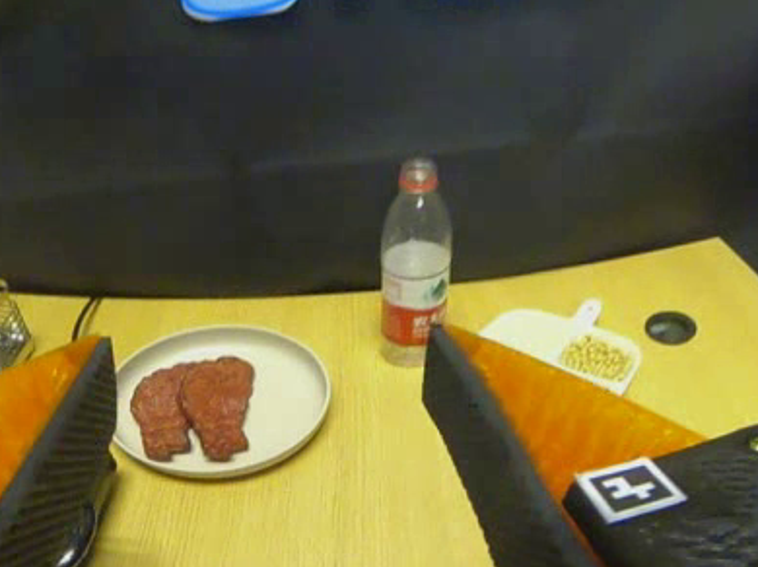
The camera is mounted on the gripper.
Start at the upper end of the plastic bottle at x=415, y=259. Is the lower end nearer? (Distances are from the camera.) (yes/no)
no
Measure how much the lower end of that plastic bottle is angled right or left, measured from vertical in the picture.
left by 4 deg
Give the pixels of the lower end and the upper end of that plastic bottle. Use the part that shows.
x=406, y=360 and x=420, y=158
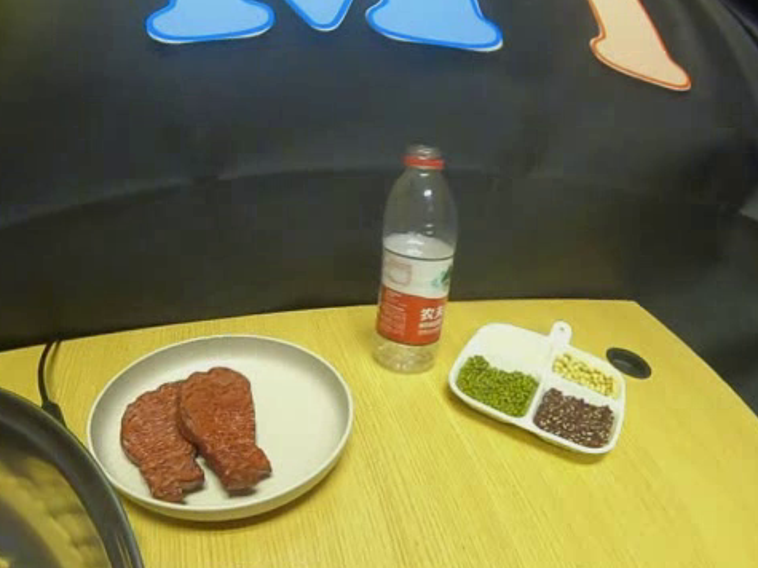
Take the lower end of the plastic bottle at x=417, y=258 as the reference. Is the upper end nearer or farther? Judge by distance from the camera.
nearer
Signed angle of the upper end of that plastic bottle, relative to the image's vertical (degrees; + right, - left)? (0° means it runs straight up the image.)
6
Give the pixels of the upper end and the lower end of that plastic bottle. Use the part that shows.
x=426, y=145 and x=400, y=371
